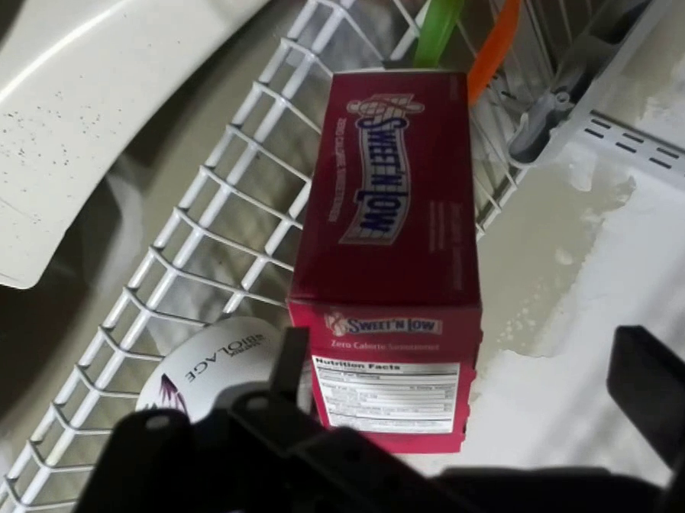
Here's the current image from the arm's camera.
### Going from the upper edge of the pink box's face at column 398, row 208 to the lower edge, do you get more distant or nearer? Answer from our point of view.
nearer

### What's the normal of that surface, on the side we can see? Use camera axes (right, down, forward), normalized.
x=-0.11, y=-0.65, z=-0.75

